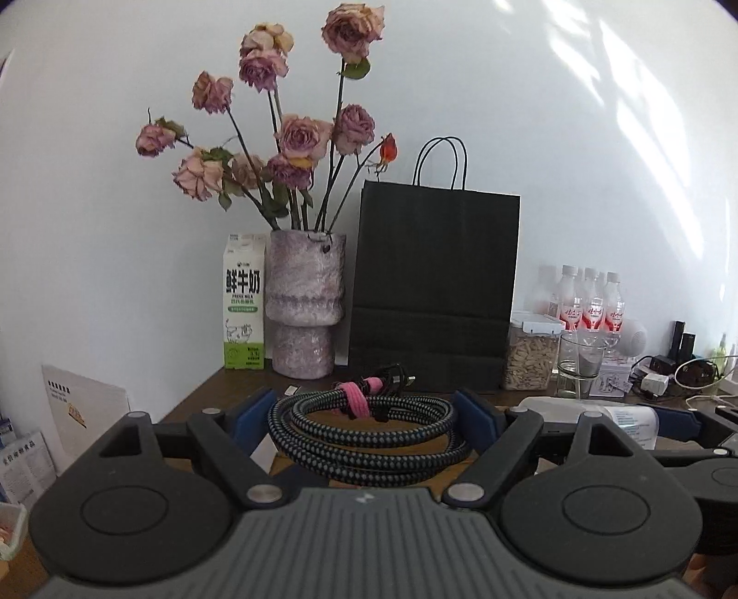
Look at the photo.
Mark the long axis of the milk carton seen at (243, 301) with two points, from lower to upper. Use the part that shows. (245, 369) and (244, 234)
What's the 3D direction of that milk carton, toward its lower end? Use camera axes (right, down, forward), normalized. x=-0.05, y=0.99, z=0.13
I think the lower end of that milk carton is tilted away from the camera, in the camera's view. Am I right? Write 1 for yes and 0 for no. 1
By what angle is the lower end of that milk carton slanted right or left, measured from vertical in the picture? 0 degrees
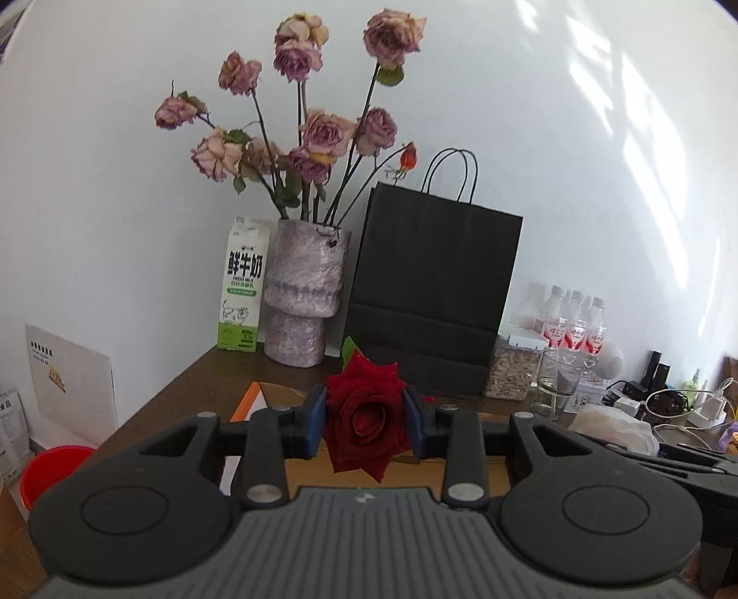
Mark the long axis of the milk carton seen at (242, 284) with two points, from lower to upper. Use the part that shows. (236, 350) and (252, 218)
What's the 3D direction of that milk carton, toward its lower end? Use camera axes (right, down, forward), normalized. x=-0.18, y=0.97, z=0.15
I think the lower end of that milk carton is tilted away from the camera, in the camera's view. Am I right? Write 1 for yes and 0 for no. 1
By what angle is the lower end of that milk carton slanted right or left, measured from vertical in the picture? left by 7 degrees
